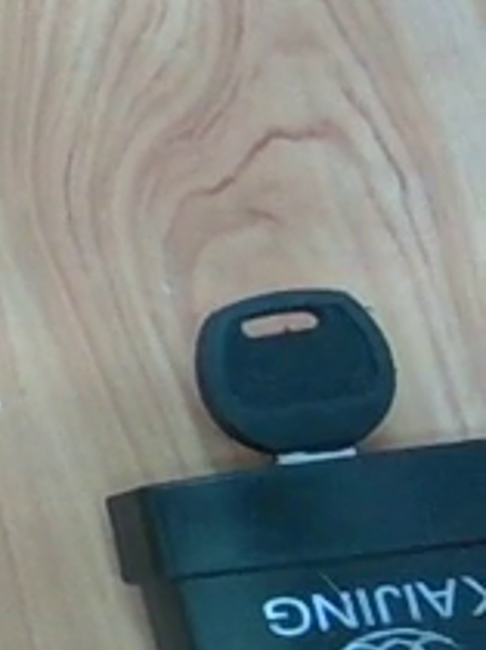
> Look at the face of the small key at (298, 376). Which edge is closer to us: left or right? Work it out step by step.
Normal (right, down, forward): x=0.29, y=-0.28, z=-0.92
Result: Left
